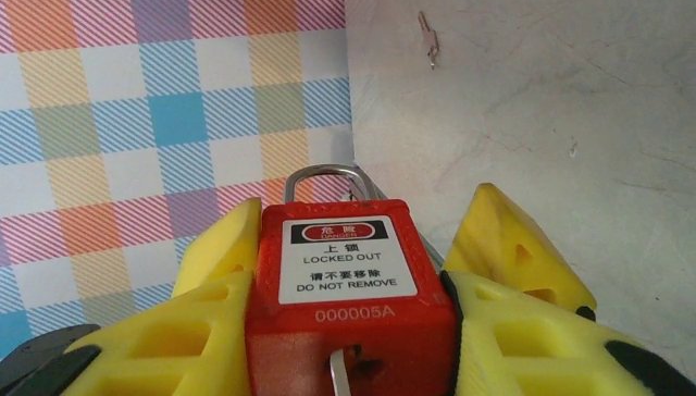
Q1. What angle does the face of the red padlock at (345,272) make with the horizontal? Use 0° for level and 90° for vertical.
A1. 89°

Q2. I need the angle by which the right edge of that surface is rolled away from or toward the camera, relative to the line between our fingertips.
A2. 0°

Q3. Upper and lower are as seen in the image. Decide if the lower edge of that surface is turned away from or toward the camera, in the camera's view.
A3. Toward the camera

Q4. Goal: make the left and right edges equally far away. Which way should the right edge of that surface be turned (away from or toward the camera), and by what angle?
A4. Turn it away from the camera by 1°

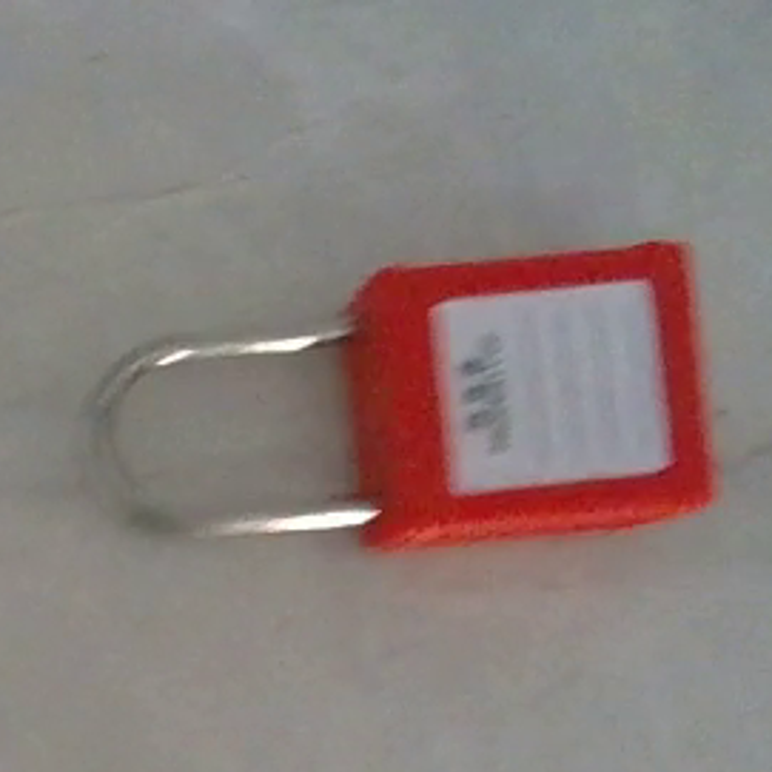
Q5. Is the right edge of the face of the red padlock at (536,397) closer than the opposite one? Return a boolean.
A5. False

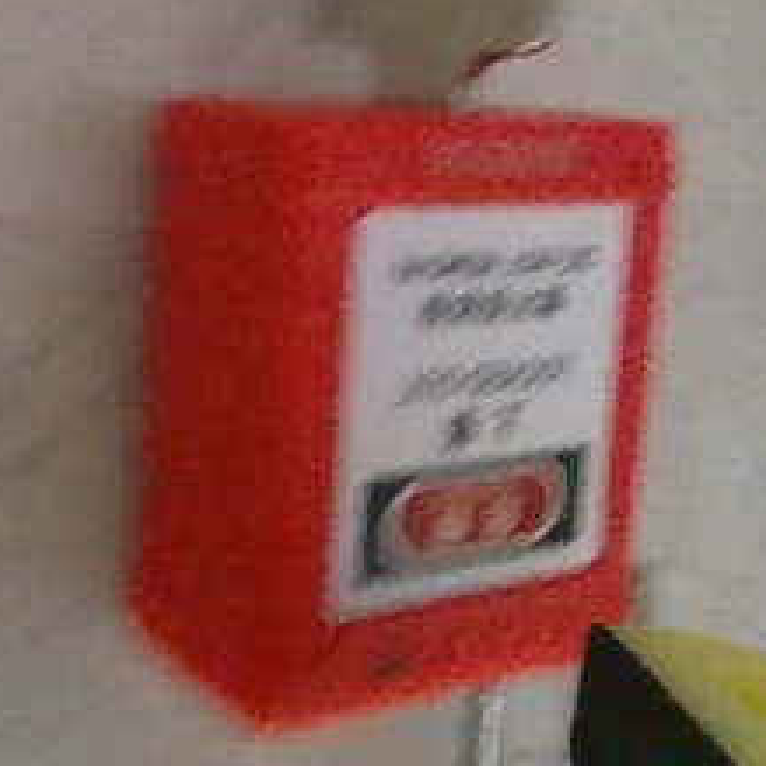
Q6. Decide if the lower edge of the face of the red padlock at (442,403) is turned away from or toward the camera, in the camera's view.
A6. Away from the camera

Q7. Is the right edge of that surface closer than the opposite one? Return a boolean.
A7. False

